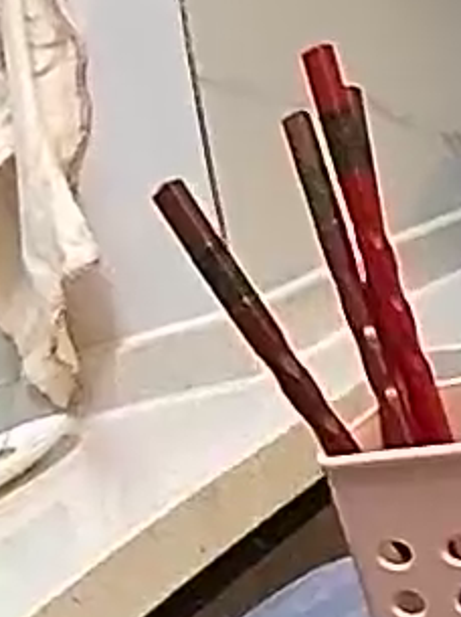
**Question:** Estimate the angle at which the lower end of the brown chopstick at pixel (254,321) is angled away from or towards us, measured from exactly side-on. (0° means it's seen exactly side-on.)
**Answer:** 2° away

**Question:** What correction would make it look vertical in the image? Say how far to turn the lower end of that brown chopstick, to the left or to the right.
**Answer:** Turn it 34° left

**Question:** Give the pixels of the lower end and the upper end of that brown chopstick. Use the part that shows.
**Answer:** (348,459) and (163,183)

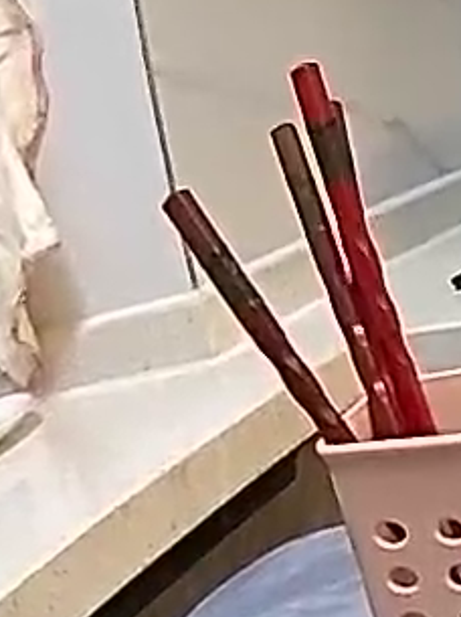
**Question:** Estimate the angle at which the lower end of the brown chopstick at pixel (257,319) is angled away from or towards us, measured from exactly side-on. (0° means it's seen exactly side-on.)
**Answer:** 0°

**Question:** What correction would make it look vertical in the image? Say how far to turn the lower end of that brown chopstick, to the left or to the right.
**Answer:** Turn it 35° left

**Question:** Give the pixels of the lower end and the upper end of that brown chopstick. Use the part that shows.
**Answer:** (348,447) and (169,192)

